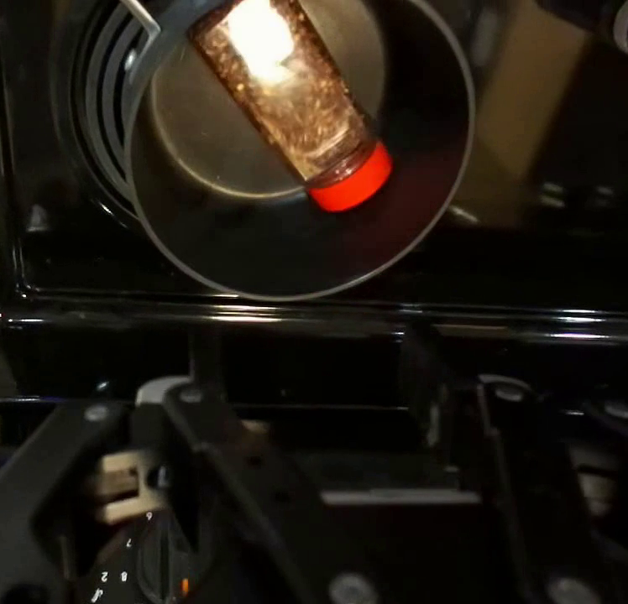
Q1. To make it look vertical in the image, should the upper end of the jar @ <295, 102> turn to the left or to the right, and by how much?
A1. Turn it 37 deg right.

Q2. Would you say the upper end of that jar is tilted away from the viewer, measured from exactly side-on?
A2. No.

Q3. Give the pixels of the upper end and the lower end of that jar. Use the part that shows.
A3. <218, 0> and <368, 198>

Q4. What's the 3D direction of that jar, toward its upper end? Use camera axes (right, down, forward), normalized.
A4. [-0.56, -0.61, -0.56]

